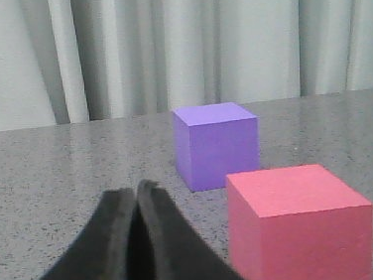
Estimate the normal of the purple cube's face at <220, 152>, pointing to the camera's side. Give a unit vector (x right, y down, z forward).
(0.24, 0.30, -0.92)

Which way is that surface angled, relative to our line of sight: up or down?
Down.

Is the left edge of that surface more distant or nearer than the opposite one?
Nearer.

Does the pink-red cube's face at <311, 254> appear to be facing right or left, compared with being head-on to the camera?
Right.

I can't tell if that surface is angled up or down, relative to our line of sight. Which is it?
Down.

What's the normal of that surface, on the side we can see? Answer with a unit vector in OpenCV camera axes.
(0.18, 0.30, -0.94)

